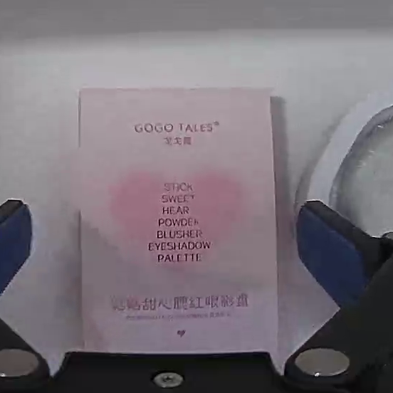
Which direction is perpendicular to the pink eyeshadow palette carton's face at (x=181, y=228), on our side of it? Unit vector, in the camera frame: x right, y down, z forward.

x=0.15, y=0.06, z=-0.99

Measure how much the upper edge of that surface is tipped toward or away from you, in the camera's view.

Toward by 7 deg

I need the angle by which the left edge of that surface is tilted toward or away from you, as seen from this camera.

Toward by 7 deg

